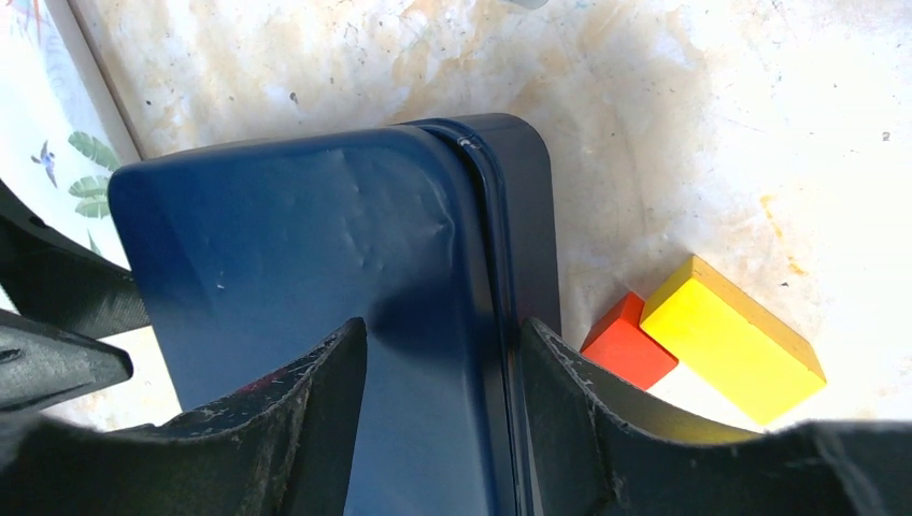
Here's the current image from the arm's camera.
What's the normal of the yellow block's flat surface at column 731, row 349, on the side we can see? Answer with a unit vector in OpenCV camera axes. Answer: (-0.44, 0.28, -0.85)
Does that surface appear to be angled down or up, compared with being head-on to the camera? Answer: Down.
